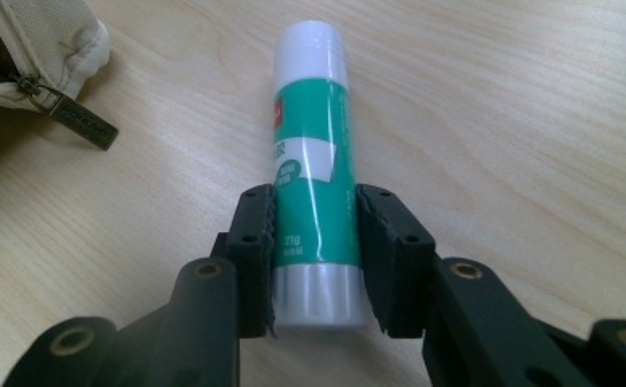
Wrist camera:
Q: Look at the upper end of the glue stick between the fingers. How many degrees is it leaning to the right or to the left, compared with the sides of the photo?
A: 3 degrees to the left
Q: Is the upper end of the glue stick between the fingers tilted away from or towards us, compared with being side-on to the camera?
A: away from us
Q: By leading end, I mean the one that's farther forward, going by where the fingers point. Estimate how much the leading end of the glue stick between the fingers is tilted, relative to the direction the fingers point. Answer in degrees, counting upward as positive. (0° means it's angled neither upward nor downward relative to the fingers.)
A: 49
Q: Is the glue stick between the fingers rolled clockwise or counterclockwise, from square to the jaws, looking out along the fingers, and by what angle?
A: 1 degree counterclockwise
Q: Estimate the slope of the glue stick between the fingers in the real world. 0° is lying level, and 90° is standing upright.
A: 1 degree
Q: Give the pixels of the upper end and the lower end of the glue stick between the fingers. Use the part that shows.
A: x=306, y=21 and x=320, y=326
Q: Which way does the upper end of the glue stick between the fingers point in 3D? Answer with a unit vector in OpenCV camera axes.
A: x=-0.04, y=-0.92, z=0.39
